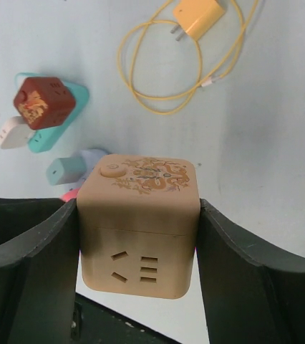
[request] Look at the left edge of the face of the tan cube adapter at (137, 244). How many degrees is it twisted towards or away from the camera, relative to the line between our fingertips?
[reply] Away from the camera by 7 degrees.
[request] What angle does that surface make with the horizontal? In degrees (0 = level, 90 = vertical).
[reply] 33 degrees.
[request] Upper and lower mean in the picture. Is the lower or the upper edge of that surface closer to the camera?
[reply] The upper edge.
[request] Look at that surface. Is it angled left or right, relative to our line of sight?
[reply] Left.
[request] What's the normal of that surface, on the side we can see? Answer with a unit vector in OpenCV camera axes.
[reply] x=-0.09, y=0.39, z=-0.92
